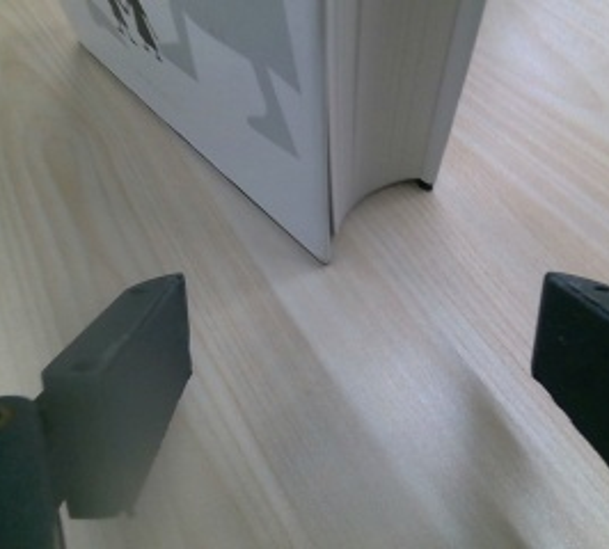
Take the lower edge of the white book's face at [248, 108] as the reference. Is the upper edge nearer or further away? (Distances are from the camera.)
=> nearer
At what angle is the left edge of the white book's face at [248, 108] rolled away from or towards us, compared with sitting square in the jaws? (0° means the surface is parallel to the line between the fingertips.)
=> 46° away
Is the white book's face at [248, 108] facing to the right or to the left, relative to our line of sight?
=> left
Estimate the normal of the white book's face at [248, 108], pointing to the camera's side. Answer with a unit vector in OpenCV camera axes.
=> x=-0.73, y=0.58, z=-0.35
